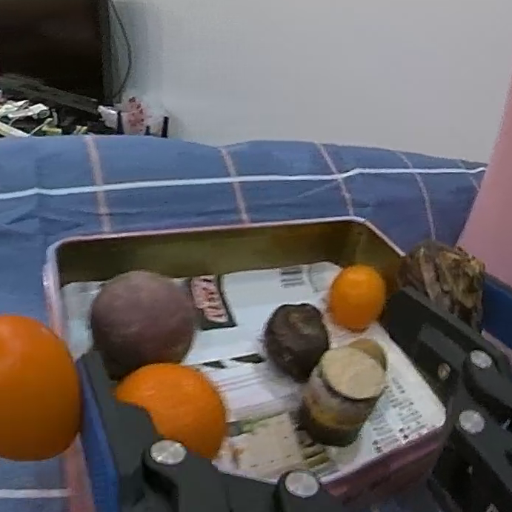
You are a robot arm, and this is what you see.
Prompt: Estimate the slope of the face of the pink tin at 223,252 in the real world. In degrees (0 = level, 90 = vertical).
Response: 85 deg

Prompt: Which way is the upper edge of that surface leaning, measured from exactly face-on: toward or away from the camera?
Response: toward the camera

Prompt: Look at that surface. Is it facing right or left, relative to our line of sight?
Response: right

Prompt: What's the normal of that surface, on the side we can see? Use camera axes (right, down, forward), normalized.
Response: (0.43, 0.63, -0.65)

